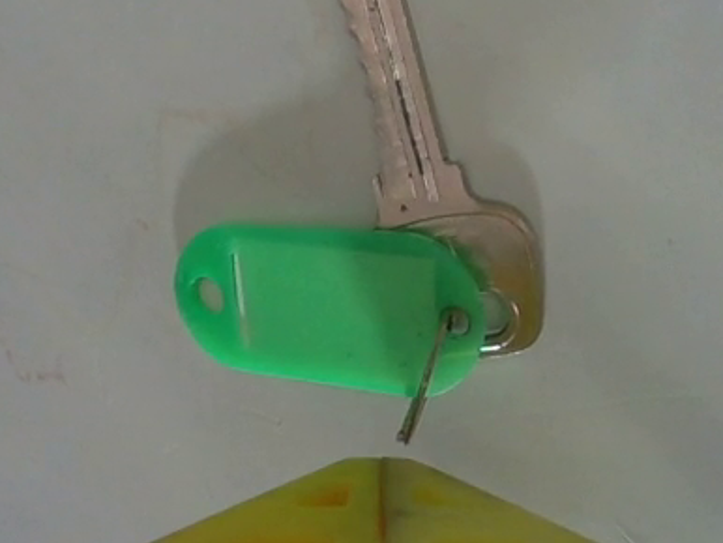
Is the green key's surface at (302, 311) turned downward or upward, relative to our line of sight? Down.
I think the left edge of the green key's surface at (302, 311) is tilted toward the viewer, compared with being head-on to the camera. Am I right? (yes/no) No.
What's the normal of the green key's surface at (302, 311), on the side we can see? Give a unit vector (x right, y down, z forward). (-0.47, 0.28, -0.84)
